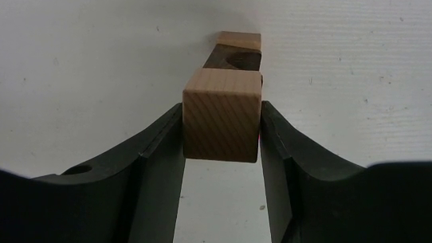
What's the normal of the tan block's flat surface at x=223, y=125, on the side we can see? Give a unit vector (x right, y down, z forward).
(-0.14, 0.43, -0.89)

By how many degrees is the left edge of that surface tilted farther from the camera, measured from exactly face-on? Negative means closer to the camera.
7

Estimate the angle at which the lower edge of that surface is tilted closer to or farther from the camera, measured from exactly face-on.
27 deg farther from the camera

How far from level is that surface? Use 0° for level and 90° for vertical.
1 deg

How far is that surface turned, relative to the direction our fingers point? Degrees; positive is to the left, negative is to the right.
5

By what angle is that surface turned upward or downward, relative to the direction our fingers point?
34 deg upward

